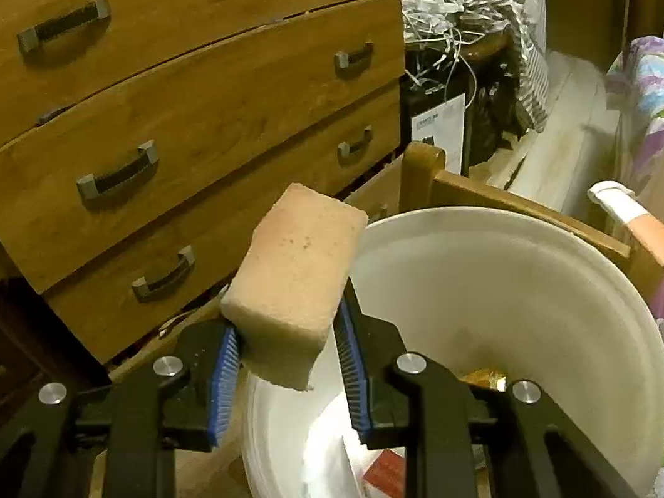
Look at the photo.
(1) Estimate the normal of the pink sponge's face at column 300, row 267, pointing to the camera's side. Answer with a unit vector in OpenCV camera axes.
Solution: (0.21, -0.59, -0.78)
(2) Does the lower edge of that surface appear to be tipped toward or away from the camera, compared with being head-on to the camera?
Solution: Toward the camera
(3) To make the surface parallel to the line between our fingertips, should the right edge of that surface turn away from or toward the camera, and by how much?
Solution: Turn it toward the camera by 7 degrees
